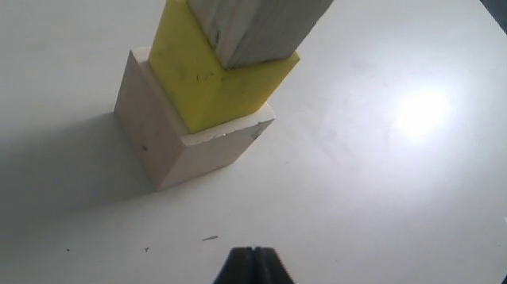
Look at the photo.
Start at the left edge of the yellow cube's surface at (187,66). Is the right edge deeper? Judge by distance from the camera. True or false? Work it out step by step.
Normal (right, down, forward): [-0.74, 0.30, -0.60]
Result: False
